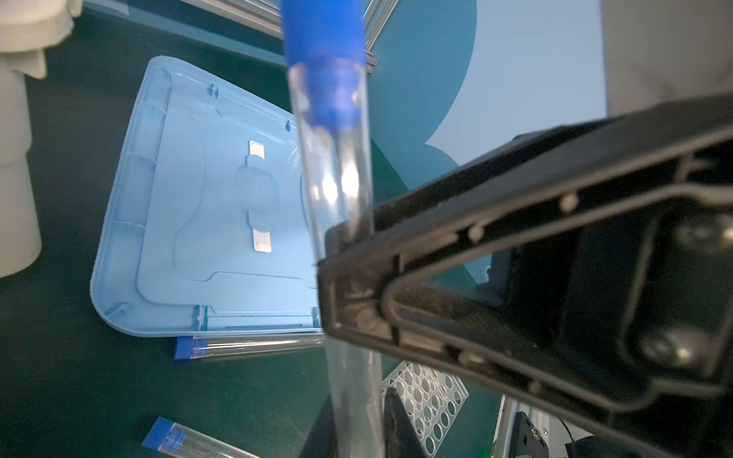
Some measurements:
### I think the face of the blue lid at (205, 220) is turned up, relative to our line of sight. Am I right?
Yes

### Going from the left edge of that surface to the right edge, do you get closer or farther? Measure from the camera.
Farther

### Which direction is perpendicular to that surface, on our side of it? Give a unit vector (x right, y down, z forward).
x=0.62, y=-0.54, z=-0.57

